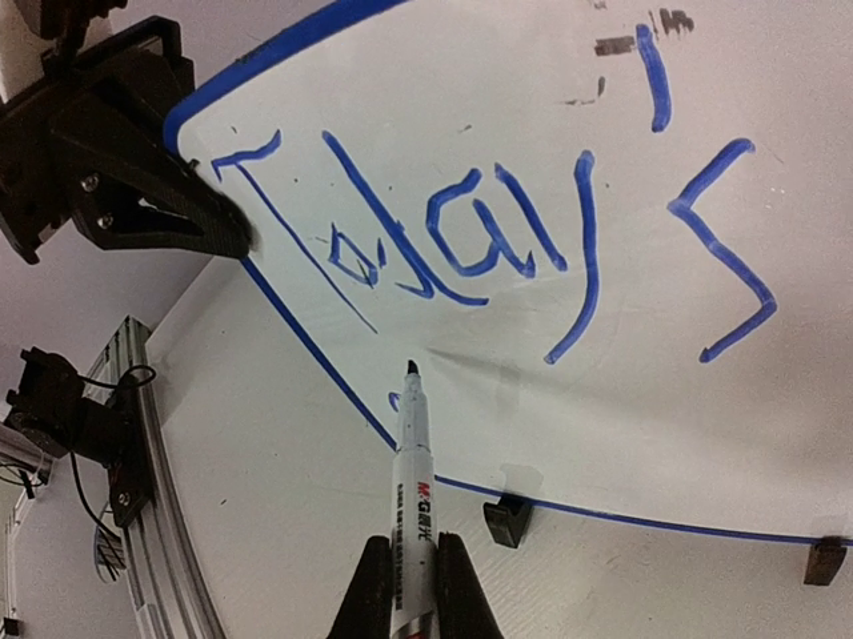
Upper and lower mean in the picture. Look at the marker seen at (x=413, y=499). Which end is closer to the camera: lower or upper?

lower

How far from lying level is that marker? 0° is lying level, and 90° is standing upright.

17°

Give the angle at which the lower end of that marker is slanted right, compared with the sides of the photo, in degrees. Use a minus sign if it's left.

0

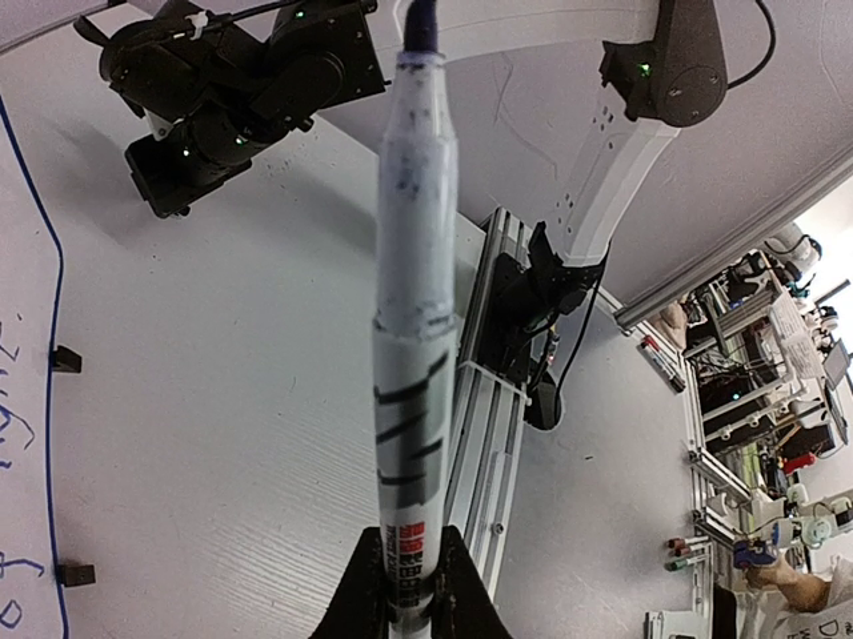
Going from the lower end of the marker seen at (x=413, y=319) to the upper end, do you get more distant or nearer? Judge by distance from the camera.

nearer

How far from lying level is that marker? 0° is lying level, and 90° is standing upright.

43°

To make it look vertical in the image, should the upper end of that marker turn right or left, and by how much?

turn it left by 1°

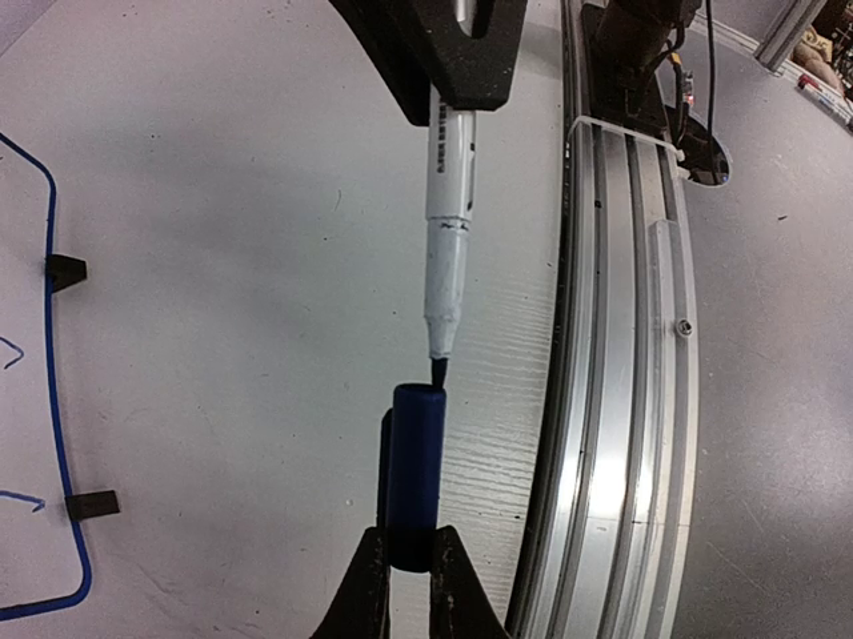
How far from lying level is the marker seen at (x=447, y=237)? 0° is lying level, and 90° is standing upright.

29°

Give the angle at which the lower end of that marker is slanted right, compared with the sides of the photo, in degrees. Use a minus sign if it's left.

-3

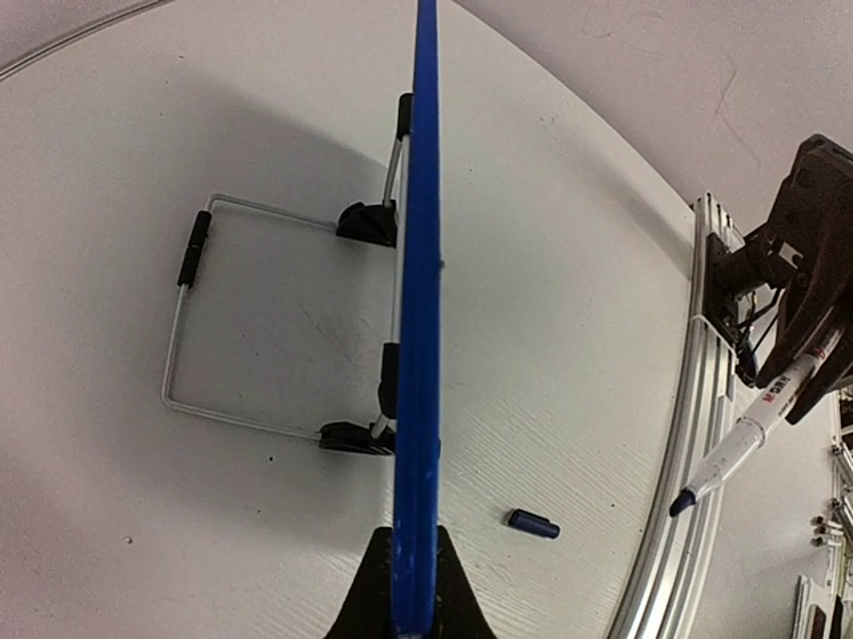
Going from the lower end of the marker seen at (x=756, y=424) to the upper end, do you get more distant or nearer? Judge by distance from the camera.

more distant

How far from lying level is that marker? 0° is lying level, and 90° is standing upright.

14°

